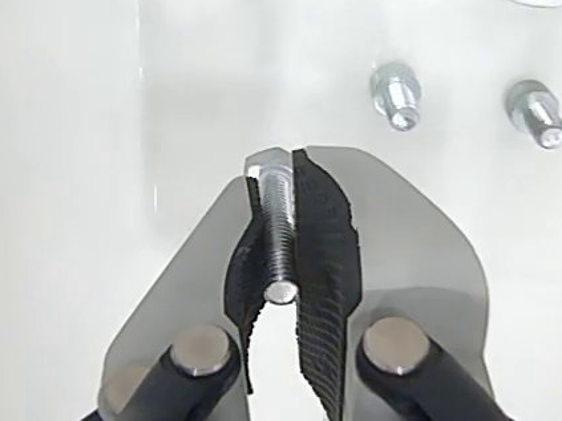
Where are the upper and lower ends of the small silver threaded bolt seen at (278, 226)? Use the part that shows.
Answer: (274, 149) and (283, 304)
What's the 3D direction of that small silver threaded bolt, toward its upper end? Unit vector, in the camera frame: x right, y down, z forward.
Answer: (-0.06, -1.00, 0.02)
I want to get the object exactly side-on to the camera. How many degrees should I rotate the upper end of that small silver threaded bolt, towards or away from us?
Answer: 0°
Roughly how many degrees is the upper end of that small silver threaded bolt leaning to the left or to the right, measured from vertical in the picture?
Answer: 4° left
